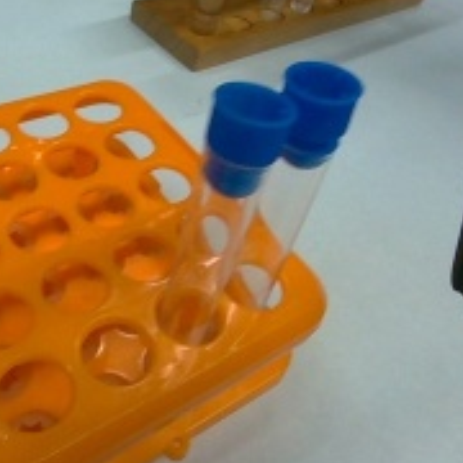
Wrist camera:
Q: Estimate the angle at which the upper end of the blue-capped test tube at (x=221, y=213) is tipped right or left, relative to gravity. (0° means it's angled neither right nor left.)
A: 0 degrees
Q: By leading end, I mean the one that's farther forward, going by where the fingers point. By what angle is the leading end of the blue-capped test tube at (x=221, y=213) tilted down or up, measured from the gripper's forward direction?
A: down by 66 degrees
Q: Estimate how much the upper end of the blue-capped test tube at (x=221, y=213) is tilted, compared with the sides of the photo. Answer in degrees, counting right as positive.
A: 18
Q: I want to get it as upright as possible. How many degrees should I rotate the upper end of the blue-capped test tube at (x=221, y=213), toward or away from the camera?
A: 0 degrees
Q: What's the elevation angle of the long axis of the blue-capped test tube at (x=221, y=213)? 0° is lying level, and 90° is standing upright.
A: 90 degrees
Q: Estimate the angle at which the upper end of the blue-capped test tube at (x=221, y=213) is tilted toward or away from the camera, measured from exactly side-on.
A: toward the camera by 48 degrees
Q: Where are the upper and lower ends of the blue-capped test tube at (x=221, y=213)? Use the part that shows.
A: (x=263, y=86) and (x=178, y=342)
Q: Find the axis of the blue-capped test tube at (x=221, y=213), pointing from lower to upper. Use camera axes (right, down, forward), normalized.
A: (0.24, -0.65, -0.72)
